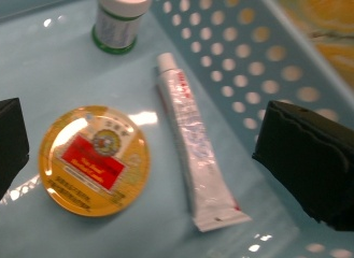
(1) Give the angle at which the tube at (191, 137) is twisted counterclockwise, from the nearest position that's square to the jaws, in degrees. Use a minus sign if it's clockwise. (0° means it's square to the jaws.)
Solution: 18
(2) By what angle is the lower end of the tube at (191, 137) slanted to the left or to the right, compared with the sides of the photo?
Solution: Right by 19 deg
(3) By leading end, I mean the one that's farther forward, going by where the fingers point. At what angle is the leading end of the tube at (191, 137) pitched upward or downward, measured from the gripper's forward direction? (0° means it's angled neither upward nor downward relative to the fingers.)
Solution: Up by 58 deg
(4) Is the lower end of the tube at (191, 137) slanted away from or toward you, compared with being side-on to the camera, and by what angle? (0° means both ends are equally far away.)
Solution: Toward by 8 deg
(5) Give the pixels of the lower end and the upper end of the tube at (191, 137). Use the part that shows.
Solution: (222, 228) and (161, 54)
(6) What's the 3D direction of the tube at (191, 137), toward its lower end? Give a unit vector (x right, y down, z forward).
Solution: [0.31, 0.93, -0.18]
